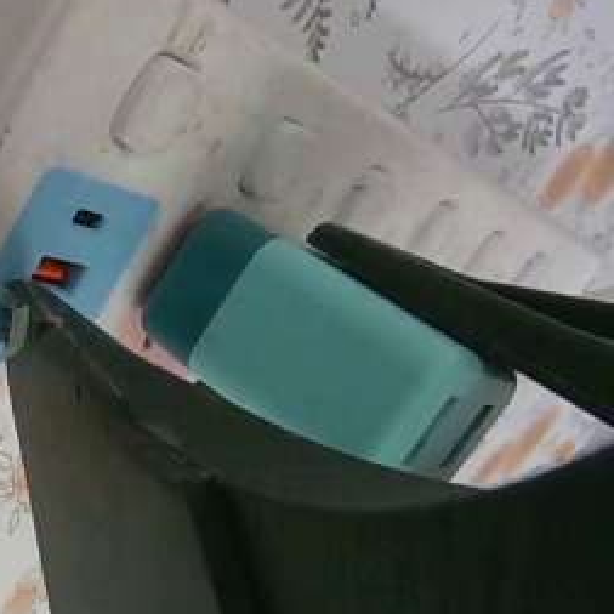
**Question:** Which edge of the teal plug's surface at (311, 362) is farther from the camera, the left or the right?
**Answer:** The left edge.

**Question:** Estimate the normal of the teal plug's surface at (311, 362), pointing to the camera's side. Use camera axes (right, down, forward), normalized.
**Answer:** x=-0.39, y=-0.03, z=-0.92

